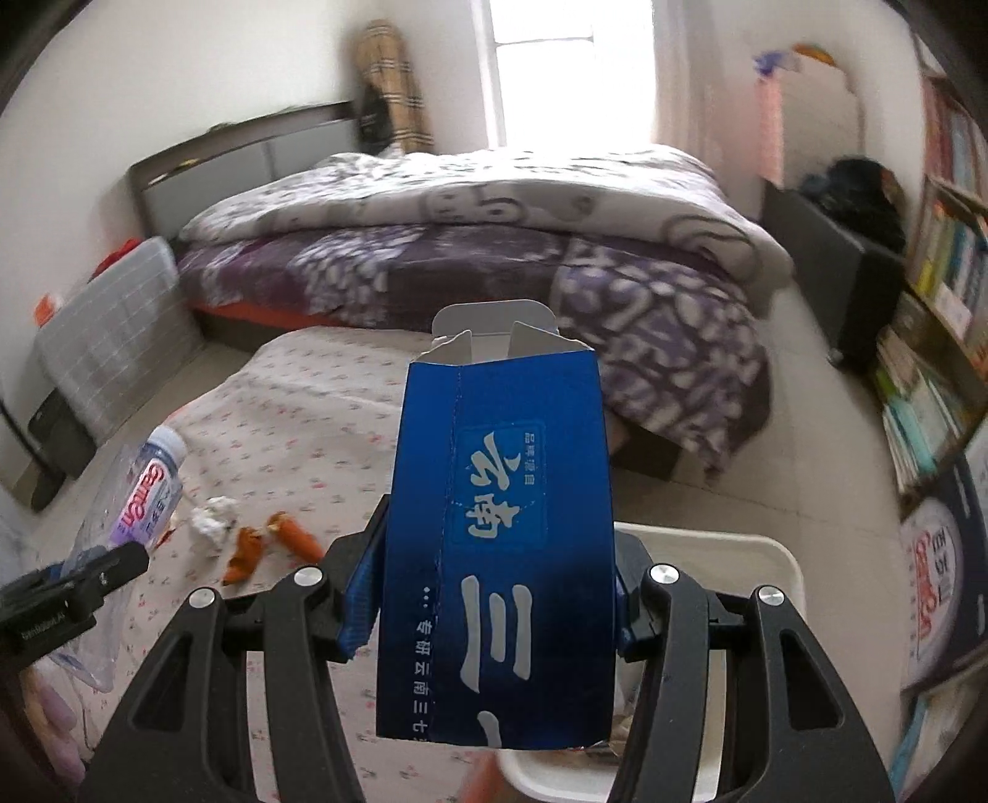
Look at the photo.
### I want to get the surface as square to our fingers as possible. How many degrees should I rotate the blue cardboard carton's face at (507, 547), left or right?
turn it 14 degrees right

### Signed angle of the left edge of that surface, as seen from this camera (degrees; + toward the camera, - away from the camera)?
-7

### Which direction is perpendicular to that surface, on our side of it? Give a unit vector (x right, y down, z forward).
(-0.16, -0.49, -0.86)

